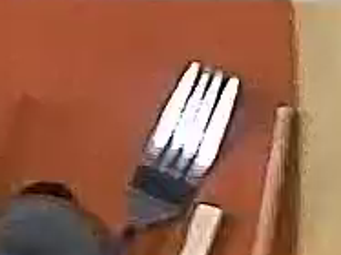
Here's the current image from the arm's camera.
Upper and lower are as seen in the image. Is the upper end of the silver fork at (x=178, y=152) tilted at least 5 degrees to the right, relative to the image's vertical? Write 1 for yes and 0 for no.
1
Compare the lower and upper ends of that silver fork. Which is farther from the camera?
Upper.
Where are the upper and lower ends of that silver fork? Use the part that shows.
(x=220, y=69) and (x=136, y=235)
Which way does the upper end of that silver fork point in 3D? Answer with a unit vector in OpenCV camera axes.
[0.40, -0.80, 0.43]
